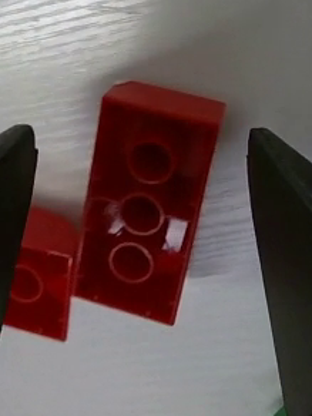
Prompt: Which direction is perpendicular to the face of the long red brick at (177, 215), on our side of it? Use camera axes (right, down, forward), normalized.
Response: [-0.21, 0.44, -0.88]

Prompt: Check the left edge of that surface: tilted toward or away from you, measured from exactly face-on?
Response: away

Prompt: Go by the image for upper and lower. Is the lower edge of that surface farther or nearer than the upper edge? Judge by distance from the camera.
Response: farther

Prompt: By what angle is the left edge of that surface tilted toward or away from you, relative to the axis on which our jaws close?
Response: 11 degrees away

